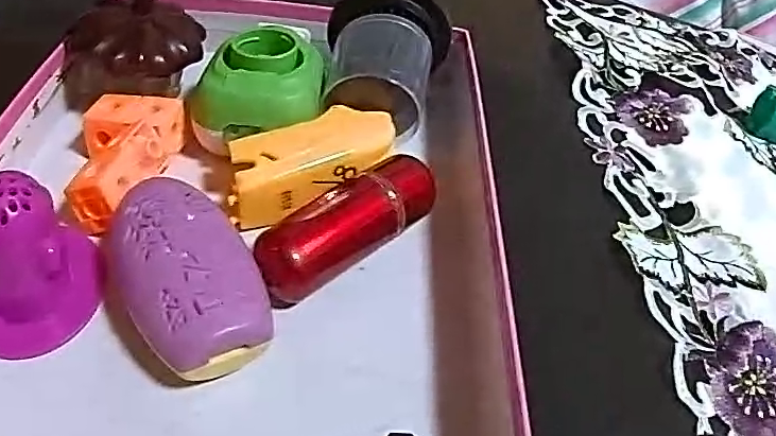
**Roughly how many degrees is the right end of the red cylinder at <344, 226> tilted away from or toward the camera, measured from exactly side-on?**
Away from the camera by 29 deg.

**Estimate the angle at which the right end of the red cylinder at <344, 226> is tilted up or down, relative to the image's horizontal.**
Up by 34 deg.

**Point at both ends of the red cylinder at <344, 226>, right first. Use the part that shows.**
<430, 170> and <261, 284>

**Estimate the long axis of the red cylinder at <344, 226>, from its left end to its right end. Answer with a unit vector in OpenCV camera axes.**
x=0.70, y=-0.48, z=0.52

